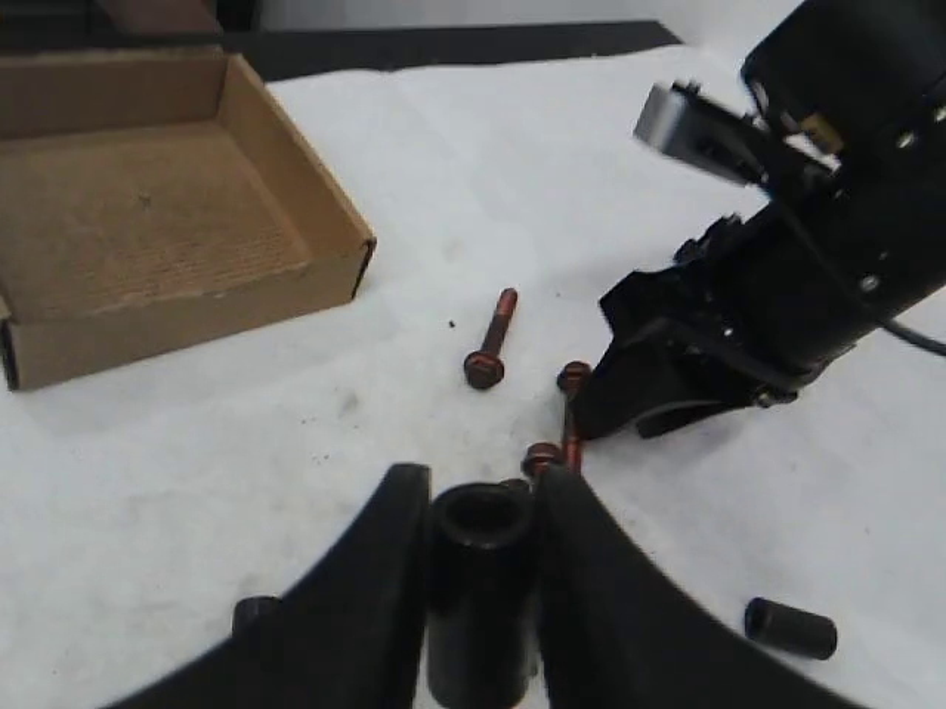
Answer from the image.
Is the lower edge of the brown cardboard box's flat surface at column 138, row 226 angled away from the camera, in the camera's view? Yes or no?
no
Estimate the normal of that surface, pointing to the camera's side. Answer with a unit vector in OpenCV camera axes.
(0.31, -0.63, -0.72)
